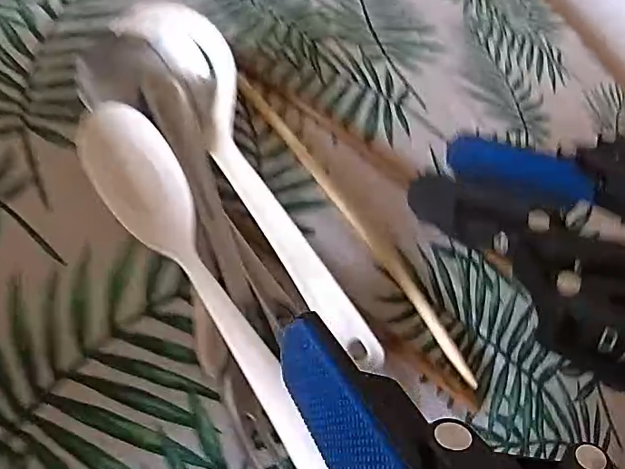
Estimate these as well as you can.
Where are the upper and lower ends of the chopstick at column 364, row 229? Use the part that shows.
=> column 235, row 78 and column 477, row 388
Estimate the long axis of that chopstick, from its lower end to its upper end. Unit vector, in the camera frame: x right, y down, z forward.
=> [-0.61, -0.77, 0.21]
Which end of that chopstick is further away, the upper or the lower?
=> the upper end
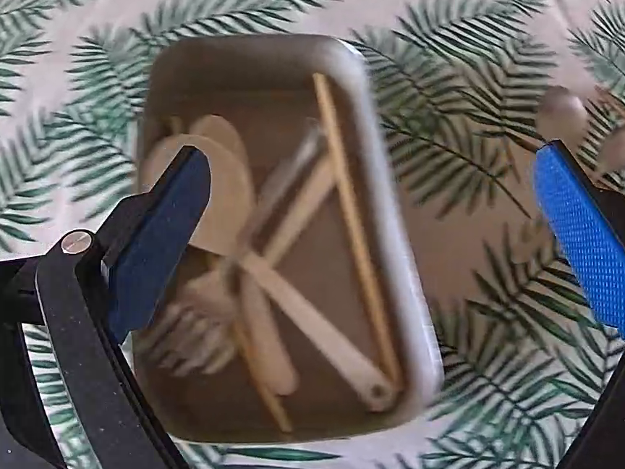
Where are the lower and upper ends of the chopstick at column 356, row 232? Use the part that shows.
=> column 398, row 388 and column 320, row 72
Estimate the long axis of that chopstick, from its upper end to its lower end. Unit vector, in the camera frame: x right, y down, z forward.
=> [0.18, 0.96, -0.19]
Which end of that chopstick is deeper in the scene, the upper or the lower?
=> the upper end
